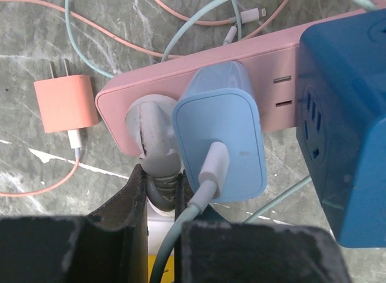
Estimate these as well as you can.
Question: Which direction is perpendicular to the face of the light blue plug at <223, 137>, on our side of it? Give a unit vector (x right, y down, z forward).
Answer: x=-0.10, y=0.42, z=-0.90

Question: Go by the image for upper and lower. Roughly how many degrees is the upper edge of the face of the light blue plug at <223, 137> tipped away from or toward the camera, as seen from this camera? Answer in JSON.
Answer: {"direction": "toward", "degrees": 24}

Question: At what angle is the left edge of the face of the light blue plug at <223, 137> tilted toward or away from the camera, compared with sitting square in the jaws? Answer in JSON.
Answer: {"direction": "away", "degrees": 8}

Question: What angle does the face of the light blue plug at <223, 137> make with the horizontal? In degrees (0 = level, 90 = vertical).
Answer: 17 deg.

